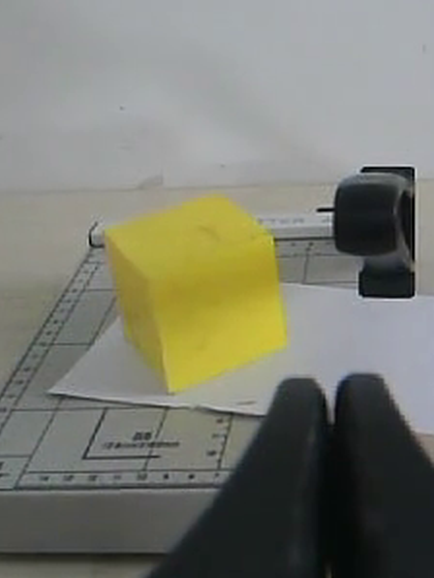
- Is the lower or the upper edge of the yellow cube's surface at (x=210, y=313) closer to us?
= Upper
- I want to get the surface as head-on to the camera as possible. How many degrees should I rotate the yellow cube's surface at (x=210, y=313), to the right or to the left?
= Turn it left by 27°
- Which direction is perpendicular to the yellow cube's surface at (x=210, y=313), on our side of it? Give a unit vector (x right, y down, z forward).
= (0.41, 0.41, -0.81)
